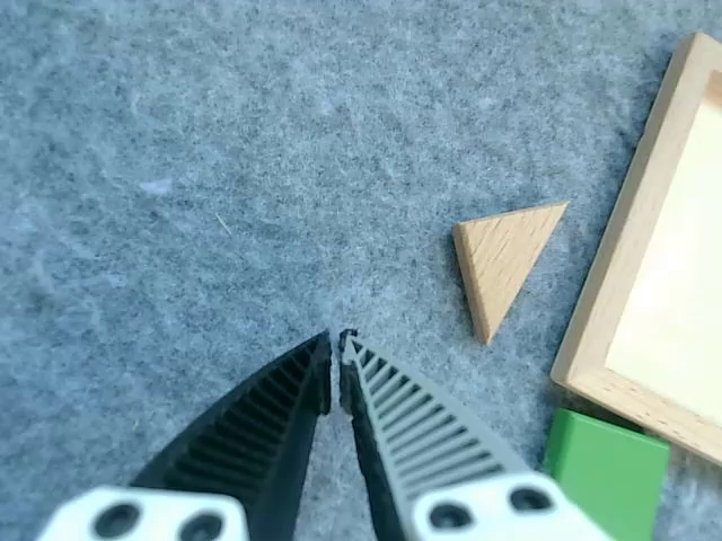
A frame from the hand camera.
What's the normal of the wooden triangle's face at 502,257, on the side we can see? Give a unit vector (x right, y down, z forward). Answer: x=0.20, y=-0.08, z=-0.98
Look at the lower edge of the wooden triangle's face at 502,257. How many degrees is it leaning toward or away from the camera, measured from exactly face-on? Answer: 7° toward
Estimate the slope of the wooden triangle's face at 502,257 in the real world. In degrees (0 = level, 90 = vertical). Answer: 2°
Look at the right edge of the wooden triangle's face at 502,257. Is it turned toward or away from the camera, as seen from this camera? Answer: away
